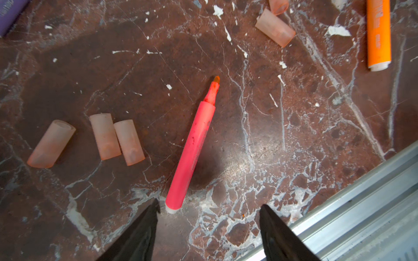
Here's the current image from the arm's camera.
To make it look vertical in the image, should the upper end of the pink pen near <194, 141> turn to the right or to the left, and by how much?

Turn it left by 20 degrees

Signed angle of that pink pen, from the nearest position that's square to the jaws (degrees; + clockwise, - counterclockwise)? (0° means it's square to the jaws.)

23

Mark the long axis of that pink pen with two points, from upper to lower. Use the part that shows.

<218, 76> and <169, 213>

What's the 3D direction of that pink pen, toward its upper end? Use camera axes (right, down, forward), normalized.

[0.35, -0.93, 0.02]

